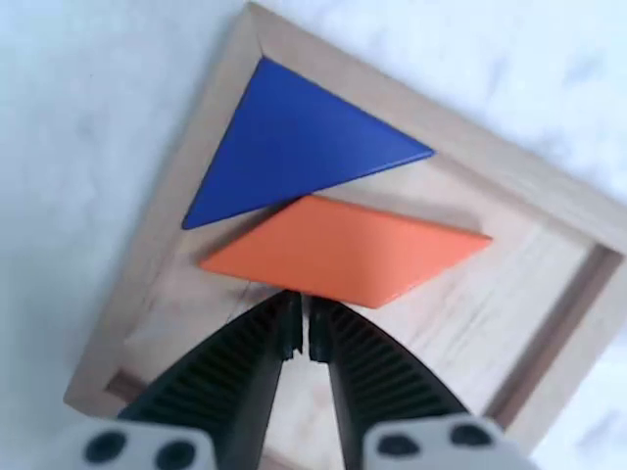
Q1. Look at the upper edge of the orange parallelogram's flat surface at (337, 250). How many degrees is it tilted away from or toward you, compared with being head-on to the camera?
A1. 15° toward

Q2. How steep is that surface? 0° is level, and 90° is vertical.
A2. 3°

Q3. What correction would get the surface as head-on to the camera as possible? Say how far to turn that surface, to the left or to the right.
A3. 0°

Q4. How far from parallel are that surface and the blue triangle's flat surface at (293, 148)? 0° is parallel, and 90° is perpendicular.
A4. 3°

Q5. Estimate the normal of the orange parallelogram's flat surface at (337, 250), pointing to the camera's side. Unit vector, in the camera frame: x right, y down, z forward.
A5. [-0.06, 0.22, -0.97]

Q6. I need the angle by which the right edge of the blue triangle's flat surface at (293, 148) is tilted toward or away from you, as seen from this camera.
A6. 6° toward

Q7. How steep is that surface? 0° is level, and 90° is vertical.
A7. 1°

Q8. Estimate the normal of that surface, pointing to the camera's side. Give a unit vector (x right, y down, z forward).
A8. [-0.06, 0.18, -0.98]

